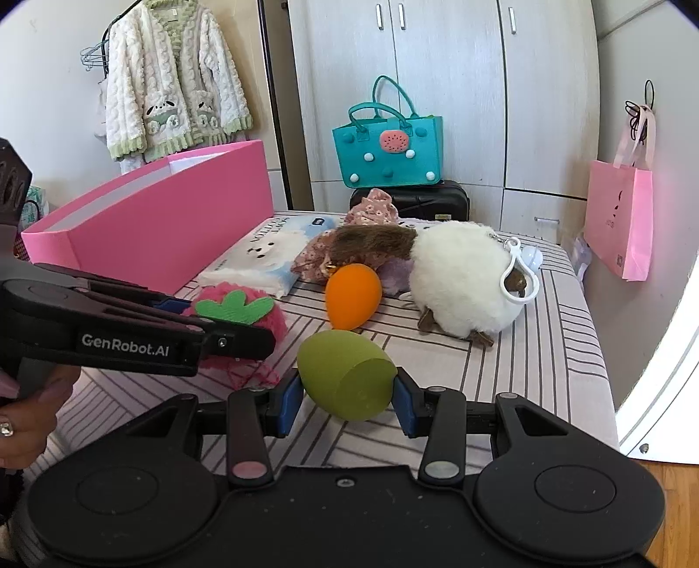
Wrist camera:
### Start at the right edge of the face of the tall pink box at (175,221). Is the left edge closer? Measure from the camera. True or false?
true

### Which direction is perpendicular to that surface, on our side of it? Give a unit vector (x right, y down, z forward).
x=0.94, y=0.14, z=-0.32

